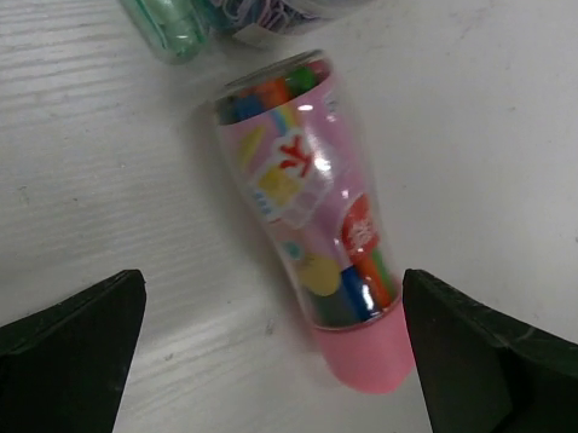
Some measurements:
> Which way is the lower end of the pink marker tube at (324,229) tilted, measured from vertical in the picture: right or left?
Right
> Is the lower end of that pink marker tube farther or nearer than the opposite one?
Farther
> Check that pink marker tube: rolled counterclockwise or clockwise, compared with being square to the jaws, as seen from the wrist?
Counterclockwise
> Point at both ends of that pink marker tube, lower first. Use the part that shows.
(382,393) and (267,67)
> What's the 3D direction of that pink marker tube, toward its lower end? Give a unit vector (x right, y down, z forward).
x=0.33, y=0.88, z=0.35
